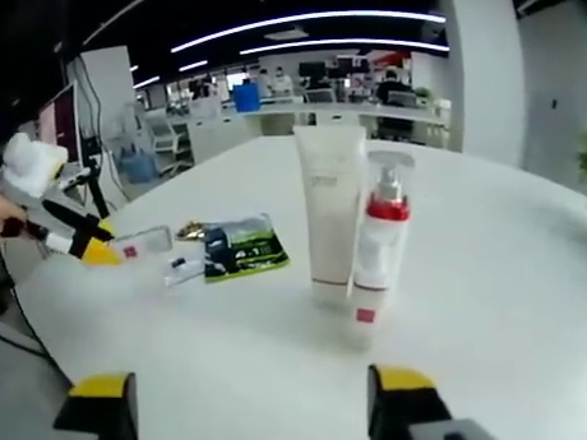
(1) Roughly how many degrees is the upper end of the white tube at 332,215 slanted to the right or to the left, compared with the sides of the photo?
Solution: right by 1°
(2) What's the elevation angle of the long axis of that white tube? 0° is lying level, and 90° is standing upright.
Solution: 87°
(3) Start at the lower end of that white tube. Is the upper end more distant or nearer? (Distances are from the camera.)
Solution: nearer
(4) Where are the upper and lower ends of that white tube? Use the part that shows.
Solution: 331,125 and 328,305
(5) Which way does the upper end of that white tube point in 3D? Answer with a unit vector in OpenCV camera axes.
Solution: (-0.04, -0.91, -0.42)
